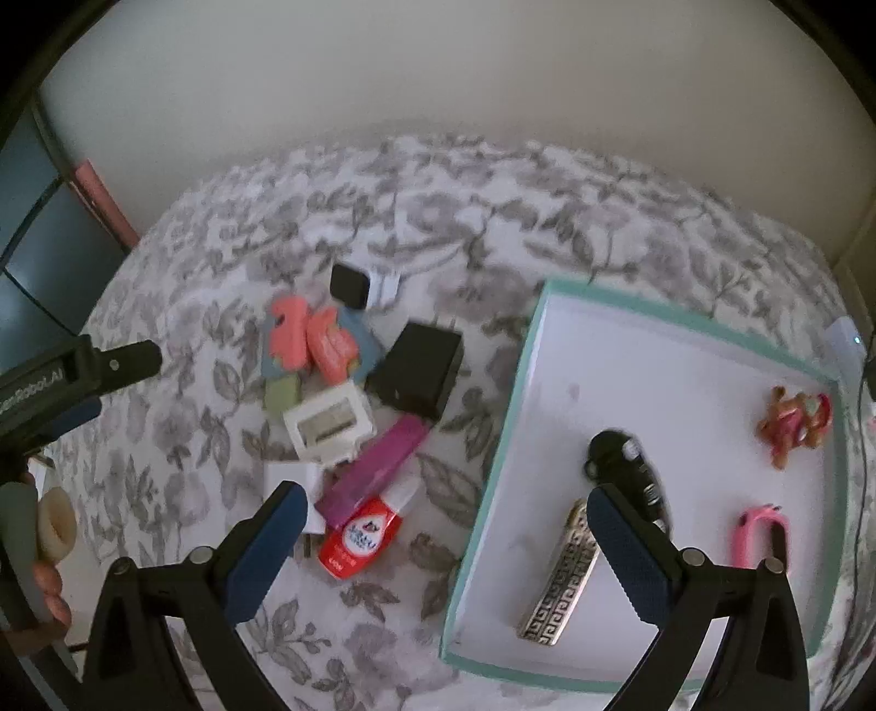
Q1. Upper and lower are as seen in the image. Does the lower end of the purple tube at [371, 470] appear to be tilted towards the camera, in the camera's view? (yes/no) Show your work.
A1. Ends: lower [321, 521]; upper [421, 418]
Axis, upper to lower (right, down, forward): [-0.61, 0.56, -0.56]
Result: yes

